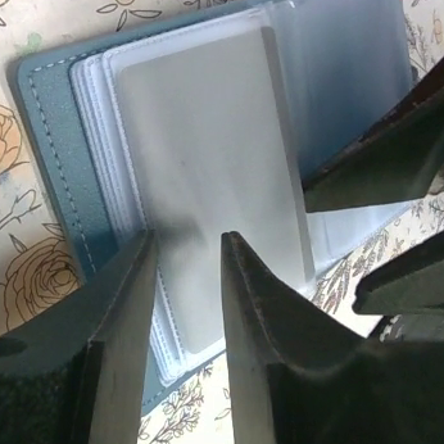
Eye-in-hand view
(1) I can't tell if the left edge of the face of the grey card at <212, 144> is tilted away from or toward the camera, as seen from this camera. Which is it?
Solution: Toward the camera.
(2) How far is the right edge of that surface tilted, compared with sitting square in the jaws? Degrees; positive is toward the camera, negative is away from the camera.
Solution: -44
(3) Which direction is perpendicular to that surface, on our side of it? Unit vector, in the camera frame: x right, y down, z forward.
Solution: [0.72, 0.05, -0.69]
